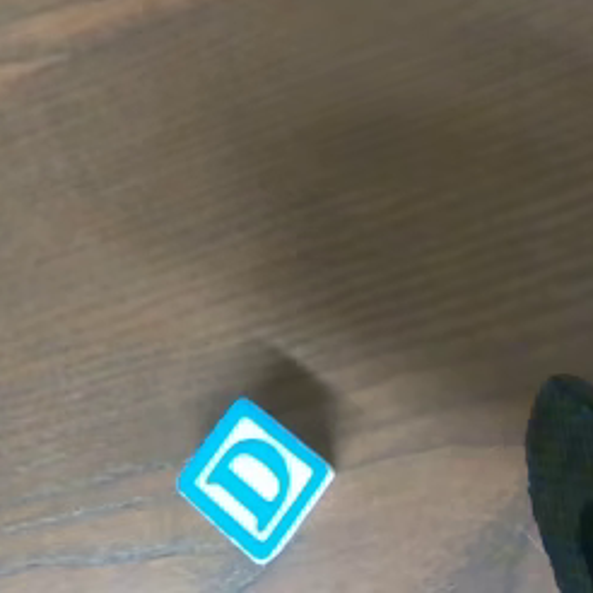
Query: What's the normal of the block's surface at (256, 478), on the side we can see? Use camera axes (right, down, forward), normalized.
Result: (-0.07, -0.22, -0.97)
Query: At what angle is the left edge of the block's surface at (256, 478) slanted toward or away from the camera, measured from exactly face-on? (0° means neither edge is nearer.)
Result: away by 7 degrees
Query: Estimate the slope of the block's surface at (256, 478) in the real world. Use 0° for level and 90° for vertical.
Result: 1 degree
